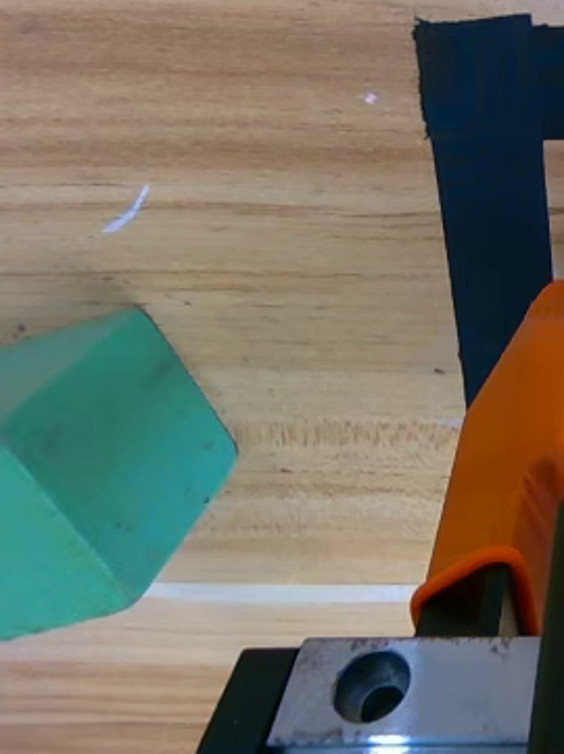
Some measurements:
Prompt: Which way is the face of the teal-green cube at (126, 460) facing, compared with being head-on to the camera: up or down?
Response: up

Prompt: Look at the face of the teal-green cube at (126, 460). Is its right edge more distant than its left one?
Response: yep

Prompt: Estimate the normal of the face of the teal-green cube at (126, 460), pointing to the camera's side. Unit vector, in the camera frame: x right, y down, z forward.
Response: (0.80, -0.23, -0.56)

